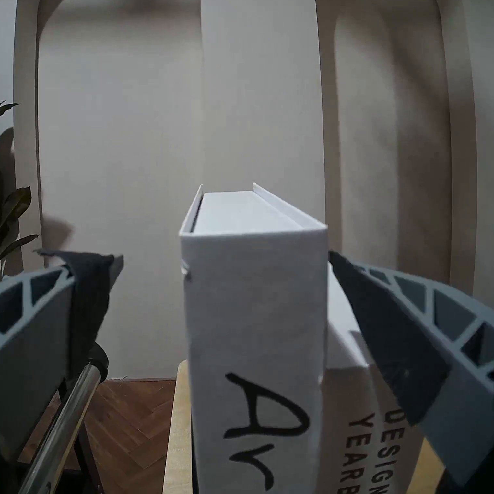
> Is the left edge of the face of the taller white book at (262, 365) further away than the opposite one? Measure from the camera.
No
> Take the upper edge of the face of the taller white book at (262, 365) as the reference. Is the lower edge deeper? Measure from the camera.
Yes
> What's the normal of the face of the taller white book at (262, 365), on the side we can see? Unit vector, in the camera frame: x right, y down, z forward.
(0.12, 0.28, -0.95)
